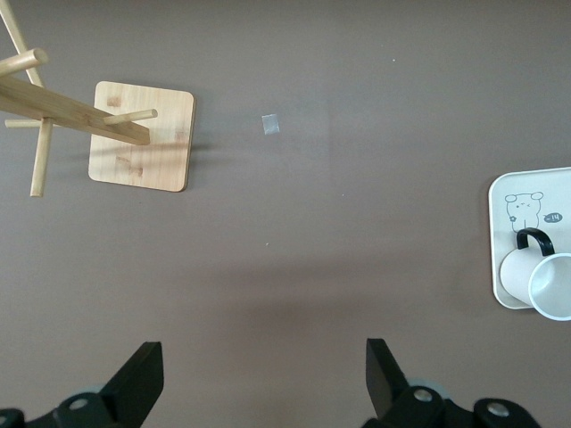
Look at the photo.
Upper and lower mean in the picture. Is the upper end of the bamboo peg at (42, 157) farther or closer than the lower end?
farther
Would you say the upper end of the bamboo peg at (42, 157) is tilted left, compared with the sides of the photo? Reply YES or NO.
NO
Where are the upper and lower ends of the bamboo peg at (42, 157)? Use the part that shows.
(47, 117) and (36, 197)
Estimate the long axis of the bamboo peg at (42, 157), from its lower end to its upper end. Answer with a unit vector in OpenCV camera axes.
[-0.04, -0.96, 0.26]
